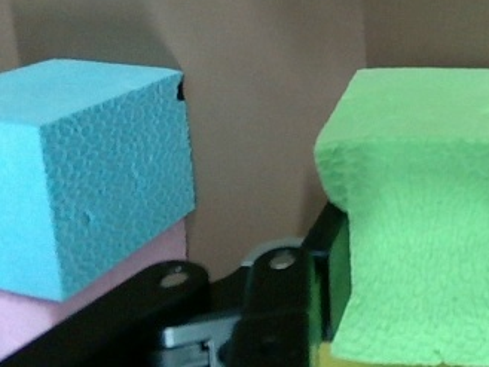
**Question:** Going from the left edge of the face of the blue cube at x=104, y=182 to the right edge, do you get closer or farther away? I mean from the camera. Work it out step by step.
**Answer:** Normal (right, down, forward): (0.82, 0.15, -0.55)
Result: Farther away.

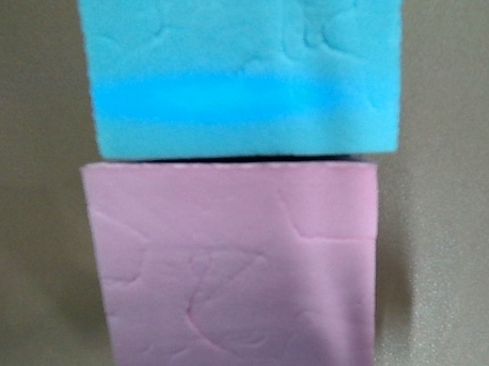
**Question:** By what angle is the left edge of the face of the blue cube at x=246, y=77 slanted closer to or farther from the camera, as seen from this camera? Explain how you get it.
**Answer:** Normal (right, down, forward): (-0.14, 0.11, -0.98)
Result: 8° farther.

